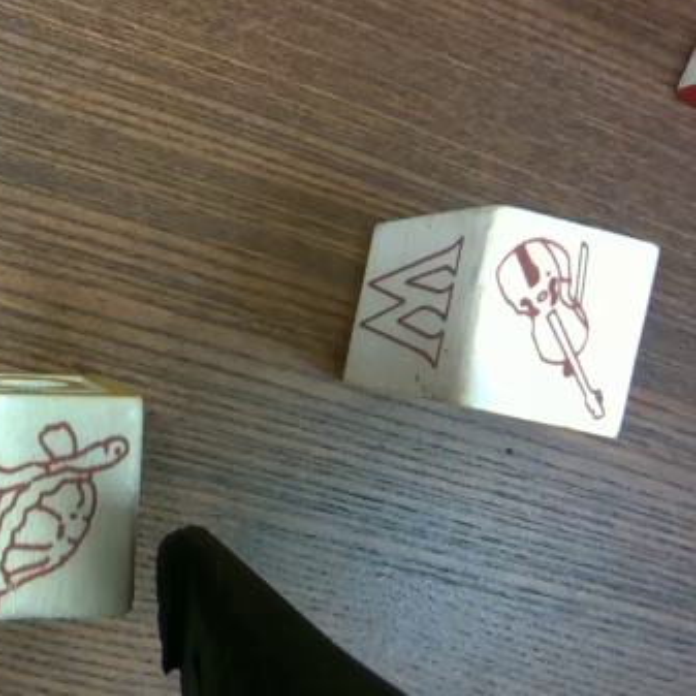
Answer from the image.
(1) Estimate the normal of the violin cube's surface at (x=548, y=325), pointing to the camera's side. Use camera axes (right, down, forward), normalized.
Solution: [0.52, 0.06, -0.85]
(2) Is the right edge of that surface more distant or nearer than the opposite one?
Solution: More distant
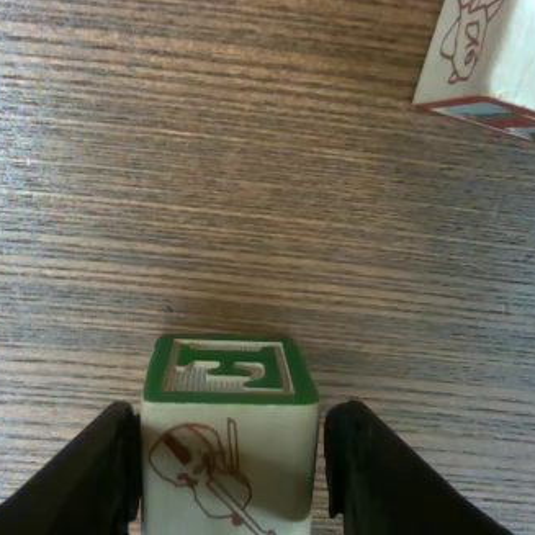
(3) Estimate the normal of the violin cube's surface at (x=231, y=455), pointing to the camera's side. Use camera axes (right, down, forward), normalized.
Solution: [0.09, 0.21, -0.97]
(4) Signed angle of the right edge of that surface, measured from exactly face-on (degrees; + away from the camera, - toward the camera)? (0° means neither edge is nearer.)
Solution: 1
